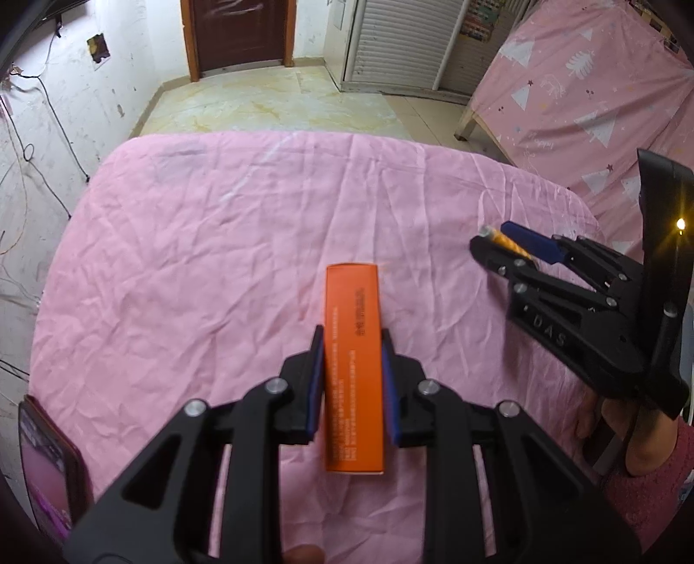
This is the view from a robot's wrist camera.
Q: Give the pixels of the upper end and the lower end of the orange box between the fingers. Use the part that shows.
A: (353,263) and (353,474)
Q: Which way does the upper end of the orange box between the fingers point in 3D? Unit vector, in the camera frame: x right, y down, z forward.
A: (0.01, -0.92, 0.40)
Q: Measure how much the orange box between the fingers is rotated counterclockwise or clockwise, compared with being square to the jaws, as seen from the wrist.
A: 0°.
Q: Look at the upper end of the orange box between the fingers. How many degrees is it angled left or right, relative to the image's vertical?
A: 0°.
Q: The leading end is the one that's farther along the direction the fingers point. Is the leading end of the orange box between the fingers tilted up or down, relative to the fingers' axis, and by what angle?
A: Up by 49°.
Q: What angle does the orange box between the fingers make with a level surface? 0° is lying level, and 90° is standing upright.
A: 1°.
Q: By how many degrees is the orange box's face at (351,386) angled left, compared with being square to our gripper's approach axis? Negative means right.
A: 6
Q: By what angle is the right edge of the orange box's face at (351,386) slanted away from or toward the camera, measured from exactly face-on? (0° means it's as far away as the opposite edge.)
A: Toward the camera by 4°.
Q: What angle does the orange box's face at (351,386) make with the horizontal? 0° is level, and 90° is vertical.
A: 13°.
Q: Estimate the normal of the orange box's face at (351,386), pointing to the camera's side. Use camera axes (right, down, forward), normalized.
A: (-0.08, -0.40, -0.91)
